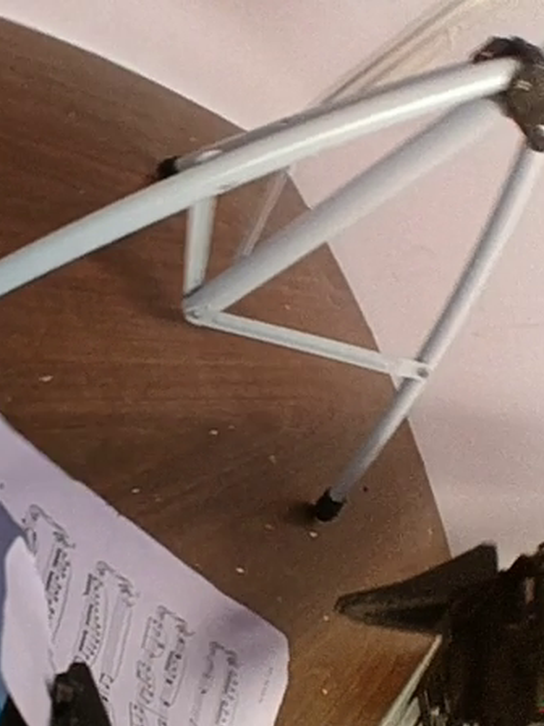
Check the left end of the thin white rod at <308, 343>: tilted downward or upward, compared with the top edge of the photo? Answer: Up
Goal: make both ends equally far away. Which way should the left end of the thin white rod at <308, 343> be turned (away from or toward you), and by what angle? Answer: Turn it away from me by 3°
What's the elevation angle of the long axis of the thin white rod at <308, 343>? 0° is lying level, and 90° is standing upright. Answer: 42°
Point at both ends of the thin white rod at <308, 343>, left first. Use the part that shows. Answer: <191, 314> and <424, 375>
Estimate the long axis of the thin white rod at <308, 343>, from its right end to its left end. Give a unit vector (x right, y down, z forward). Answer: x=-0.97, y=-0.24, z=0.00
